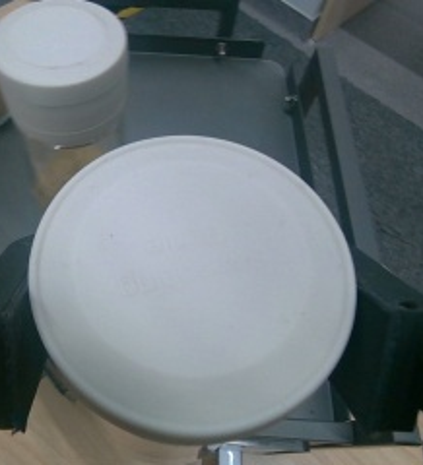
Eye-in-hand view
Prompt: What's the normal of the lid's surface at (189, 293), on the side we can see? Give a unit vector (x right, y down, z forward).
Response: (0.17, -0.45, -0.88)

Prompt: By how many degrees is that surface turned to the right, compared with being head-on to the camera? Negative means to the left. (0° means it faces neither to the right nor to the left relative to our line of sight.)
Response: 8

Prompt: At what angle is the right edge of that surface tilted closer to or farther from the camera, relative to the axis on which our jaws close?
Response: farther by 1°

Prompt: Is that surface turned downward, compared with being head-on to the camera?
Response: no

